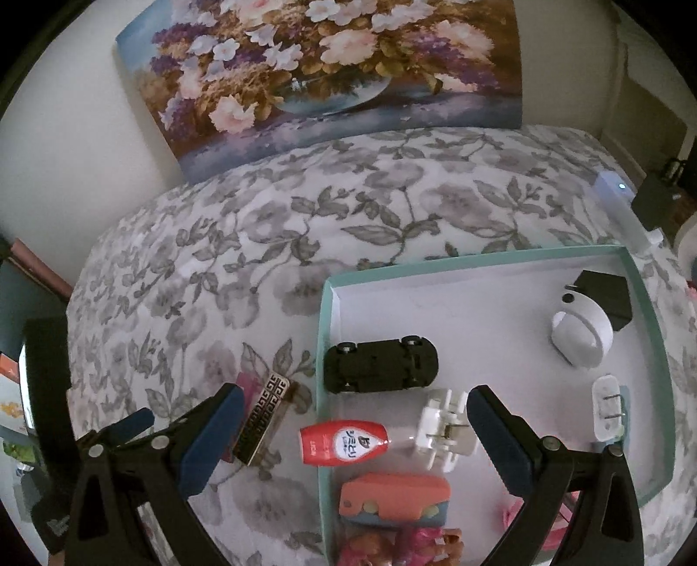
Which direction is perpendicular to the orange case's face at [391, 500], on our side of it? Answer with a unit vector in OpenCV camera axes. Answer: (-0.26, -0.48, -0.84)
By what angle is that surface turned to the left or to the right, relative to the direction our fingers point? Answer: To the left by 18°.
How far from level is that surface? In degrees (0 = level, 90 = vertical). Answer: 1°.
